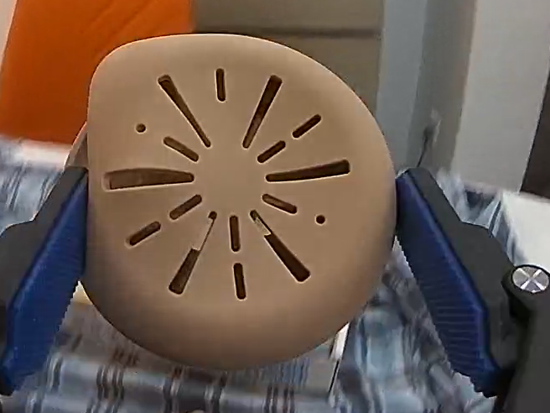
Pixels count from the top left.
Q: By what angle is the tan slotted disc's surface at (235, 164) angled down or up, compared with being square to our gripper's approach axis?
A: up by 43°
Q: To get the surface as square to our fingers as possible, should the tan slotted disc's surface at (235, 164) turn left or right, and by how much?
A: turn it left by 2°
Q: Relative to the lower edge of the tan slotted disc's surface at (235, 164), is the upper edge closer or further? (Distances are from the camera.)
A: further
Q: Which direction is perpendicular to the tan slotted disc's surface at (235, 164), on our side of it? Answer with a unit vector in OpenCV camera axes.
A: (0.08, -0.17, -0.98)
